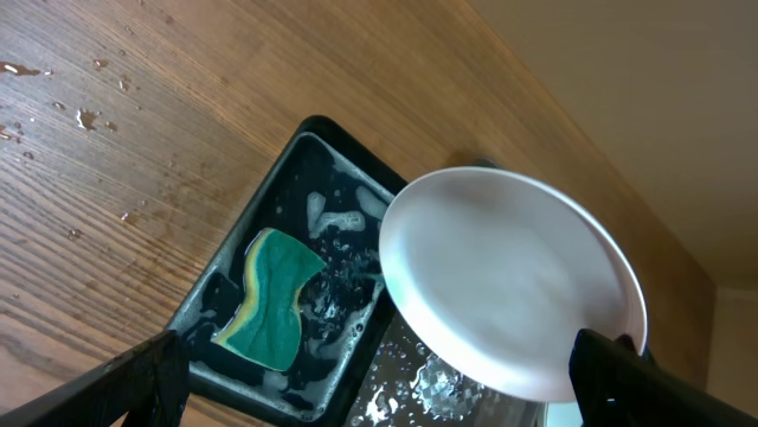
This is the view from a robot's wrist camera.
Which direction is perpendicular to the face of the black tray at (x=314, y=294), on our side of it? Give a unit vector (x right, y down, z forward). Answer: x=0.51, y=-0.10, z=-0.85
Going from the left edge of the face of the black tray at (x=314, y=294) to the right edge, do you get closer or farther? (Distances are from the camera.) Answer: Farther.
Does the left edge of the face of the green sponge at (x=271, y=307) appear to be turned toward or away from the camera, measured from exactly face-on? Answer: Toward.
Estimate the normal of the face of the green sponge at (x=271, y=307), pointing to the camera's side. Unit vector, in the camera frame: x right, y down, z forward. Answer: x=0.49, y=-0.08, z=-0.87
